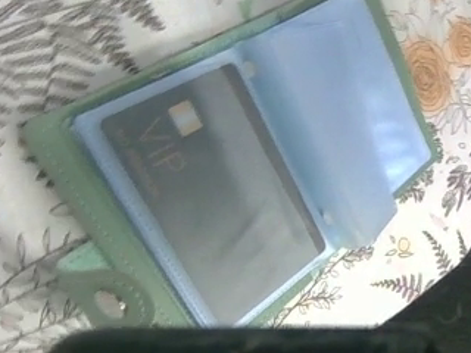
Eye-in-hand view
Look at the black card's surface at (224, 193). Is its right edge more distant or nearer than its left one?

More distant

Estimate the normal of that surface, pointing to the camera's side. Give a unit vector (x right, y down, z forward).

[0.50, -0.03, -0.87]

